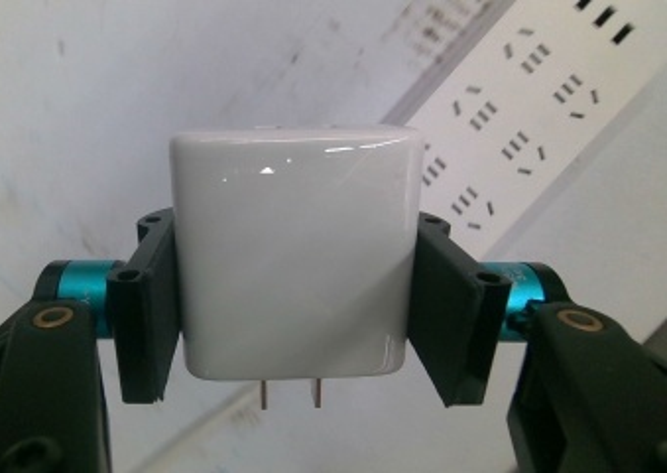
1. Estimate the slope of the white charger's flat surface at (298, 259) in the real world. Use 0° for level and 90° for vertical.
12°
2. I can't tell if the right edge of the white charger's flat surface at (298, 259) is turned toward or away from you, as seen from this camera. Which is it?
Away from me
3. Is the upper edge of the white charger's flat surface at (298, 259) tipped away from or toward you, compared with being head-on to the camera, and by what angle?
20° toward me
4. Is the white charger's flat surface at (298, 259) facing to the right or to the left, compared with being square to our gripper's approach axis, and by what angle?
2° to the right
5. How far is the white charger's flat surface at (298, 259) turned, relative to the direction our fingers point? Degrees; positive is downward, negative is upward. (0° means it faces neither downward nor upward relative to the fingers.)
-1
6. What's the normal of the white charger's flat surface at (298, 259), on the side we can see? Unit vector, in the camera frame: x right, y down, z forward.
x=0.21, y=0.28, z=-0.94
